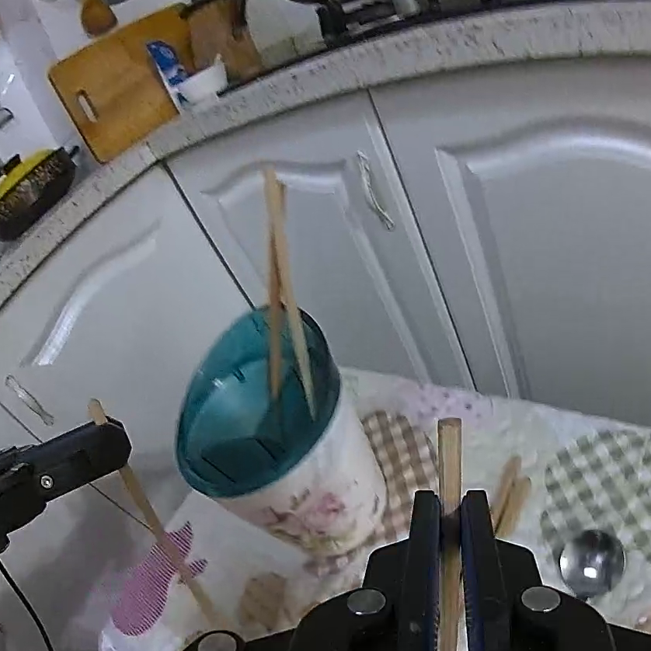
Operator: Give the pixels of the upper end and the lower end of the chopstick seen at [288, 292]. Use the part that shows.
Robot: [268, 167] and [315, 417]
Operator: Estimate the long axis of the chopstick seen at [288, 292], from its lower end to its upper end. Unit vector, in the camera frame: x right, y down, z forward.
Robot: x=-0.18, y=-0.95, z=-0.26
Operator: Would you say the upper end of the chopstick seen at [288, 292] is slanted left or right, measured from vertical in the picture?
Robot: left
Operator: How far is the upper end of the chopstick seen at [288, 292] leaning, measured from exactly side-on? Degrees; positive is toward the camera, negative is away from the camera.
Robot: 11
